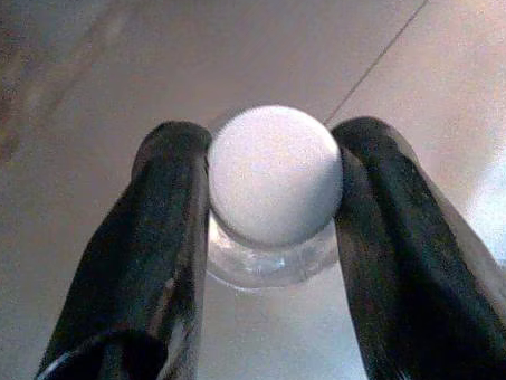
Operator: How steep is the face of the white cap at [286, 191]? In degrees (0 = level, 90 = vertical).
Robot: 21°
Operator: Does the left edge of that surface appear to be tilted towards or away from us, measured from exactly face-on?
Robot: towards
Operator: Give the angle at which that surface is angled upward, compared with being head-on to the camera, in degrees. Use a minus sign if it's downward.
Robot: -20
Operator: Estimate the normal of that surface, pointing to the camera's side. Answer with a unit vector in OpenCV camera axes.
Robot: x=0.20, y=0.34, z=-0.92
